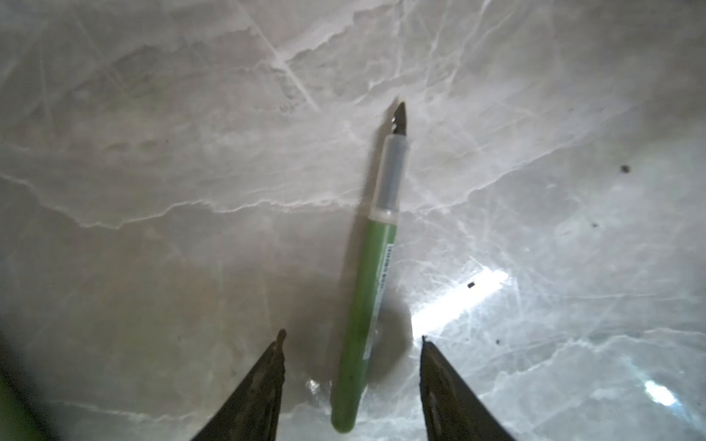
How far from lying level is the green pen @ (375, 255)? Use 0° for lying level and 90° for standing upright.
5°
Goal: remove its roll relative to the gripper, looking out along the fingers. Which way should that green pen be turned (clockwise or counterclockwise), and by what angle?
Turn it 14° counterclockwise
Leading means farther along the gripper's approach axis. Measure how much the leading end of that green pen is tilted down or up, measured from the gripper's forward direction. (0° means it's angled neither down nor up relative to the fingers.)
61° up
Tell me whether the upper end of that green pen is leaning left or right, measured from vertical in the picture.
Right
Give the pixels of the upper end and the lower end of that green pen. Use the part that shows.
(405, 102) and (341, 432)
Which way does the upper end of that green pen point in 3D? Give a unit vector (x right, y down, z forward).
[0.21, -0.98, 0.03]
